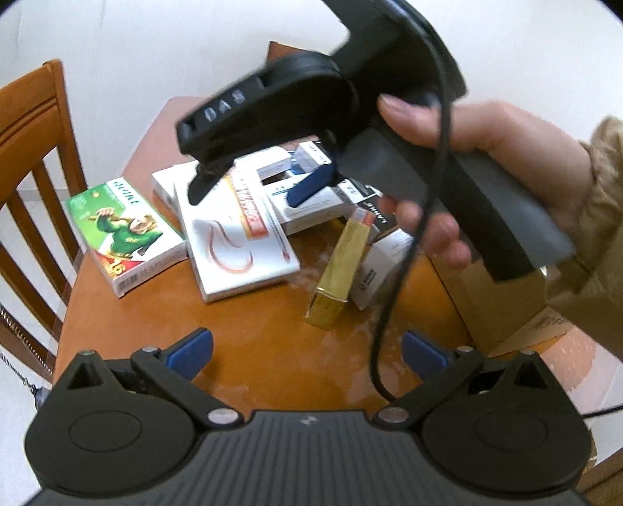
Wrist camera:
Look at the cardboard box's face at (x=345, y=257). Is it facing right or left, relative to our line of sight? Right.
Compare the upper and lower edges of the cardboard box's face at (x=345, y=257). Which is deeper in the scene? Upper.
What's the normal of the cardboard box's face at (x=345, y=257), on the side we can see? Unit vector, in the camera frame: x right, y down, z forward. x=0.28, y=-0.71, z=-0.65
